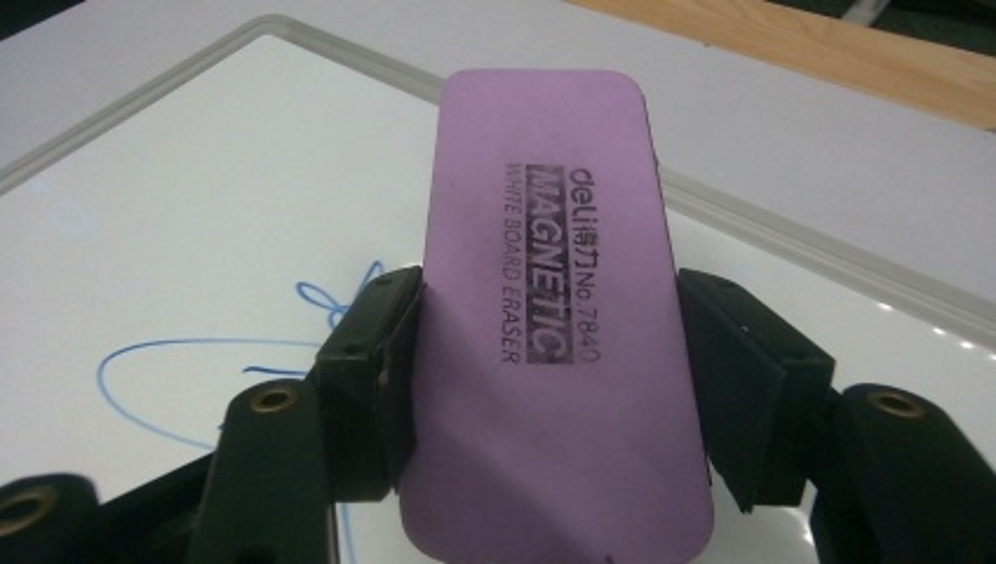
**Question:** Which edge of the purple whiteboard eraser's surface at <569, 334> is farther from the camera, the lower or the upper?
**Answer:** Upper

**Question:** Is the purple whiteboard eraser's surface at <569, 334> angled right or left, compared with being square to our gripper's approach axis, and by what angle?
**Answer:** Left by 4°

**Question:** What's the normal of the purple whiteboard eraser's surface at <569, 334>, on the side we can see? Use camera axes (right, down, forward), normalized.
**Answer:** [-0.04, -0.42, -0.91]

